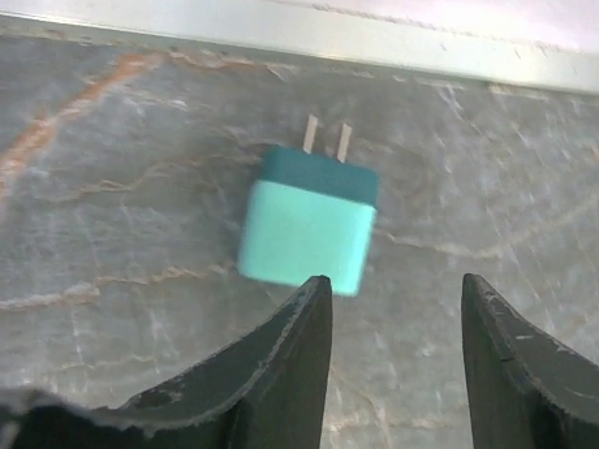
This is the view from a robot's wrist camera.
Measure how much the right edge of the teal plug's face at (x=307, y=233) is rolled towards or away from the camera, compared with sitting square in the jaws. away from the camera by 20°
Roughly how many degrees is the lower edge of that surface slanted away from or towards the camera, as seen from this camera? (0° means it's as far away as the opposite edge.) away from the camera by 1°
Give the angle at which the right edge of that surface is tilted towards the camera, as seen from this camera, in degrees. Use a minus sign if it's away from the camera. -11
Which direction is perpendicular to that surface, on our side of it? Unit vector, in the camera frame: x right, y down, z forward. [0.17, 0.00, -0.99]
